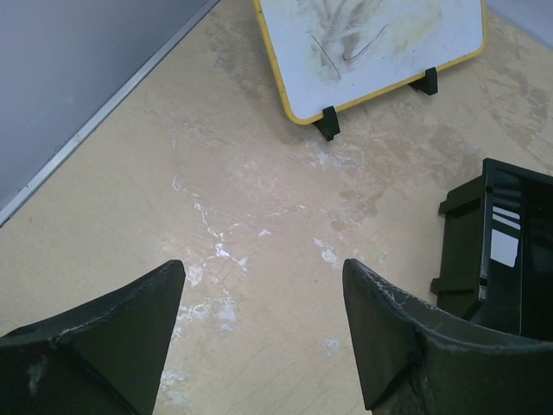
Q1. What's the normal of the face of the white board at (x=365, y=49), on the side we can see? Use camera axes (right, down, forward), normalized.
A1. (0.37, 0.24, -0.90)

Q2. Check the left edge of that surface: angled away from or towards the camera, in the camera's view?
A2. Towards the camera

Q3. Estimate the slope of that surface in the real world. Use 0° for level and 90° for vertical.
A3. 33°

